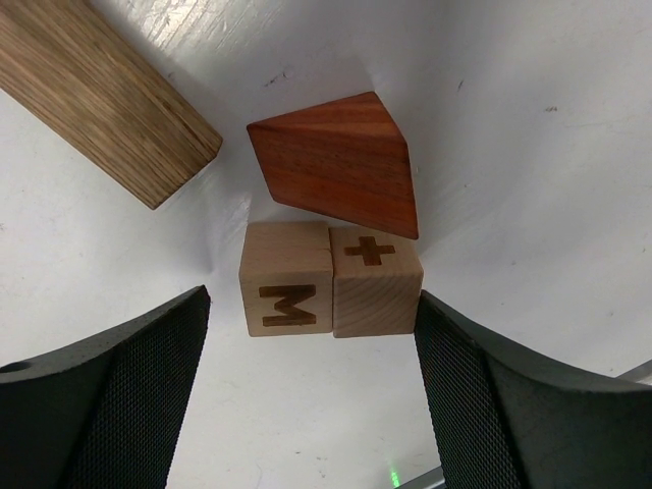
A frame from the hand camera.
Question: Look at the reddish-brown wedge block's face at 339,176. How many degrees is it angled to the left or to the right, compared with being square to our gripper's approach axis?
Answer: To the left by 39°.

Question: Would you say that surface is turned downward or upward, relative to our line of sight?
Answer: Downward.

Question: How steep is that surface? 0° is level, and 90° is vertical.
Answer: 45°.

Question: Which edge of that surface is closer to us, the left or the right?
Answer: The right edge.

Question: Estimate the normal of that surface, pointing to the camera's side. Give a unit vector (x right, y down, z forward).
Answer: [-0.64, 0.57, -0.52]

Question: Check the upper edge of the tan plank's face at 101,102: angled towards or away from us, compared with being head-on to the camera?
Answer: Towards us.

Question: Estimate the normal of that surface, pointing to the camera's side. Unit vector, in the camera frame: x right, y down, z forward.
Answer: [0.08, 0.56, -0.82]

